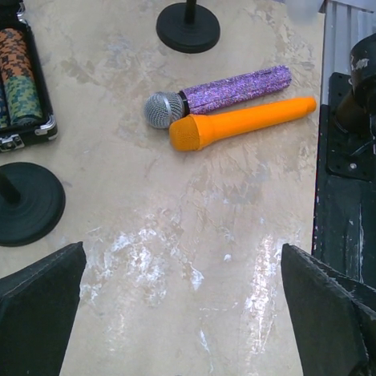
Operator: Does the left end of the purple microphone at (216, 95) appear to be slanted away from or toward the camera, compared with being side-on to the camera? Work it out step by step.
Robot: Ends: left (144, 115); right (291, 75)
Axis, right to left (right, down, forward): x=-0.89, y=0.33, z=-0.33
Result: Toward.
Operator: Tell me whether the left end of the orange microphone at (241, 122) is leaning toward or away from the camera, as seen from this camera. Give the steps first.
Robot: Ends: left (170, 139); right (315, 103)
Axis, right to left (right, down, forward): x=-0.90, y=0.28, z=-0.34
Result: Toward.
